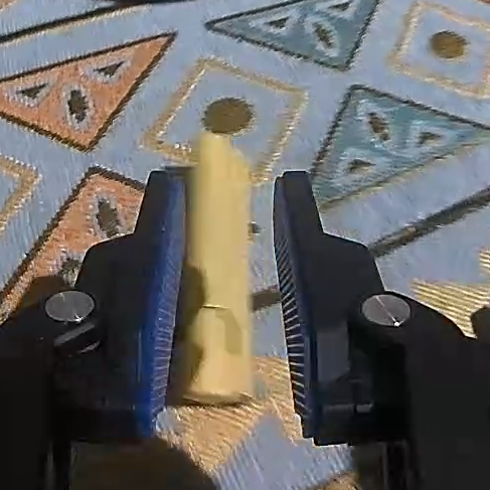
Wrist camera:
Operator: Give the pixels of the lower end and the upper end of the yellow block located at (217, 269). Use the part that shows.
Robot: (213, 403) and (222, 133)
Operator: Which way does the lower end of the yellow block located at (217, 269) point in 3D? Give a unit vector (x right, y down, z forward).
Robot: x=-0.01, y=0.92, z=-0.40
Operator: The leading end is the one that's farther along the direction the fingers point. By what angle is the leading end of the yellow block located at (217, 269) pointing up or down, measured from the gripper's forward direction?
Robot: up by 31°
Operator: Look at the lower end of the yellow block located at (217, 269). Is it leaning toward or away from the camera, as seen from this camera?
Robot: toward the camera
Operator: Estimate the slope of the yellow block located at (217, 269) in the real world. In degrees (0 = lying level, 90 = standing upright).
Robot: 0°
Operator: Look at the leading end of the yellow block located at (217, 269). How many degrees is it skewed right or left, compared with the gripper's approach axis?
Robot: right by 2°
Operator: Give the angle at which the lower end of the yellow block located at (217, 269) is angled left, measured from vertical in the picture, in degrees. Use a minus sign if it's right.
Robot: 2
